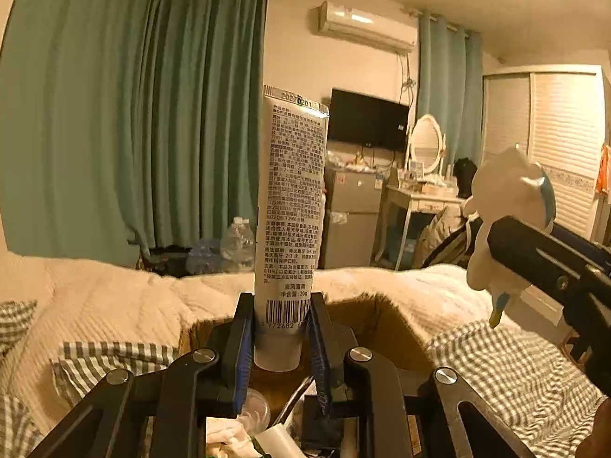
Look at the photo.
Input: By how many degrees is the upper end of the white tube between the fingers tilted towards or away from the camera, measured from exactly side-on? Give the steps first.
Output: Ends: upper (293, 86); lower (277, 371)
Axis, lower to upper (right, down, forward): x=0.06, y=-1.00, z=-0.03
Result: 3 degrees towards.
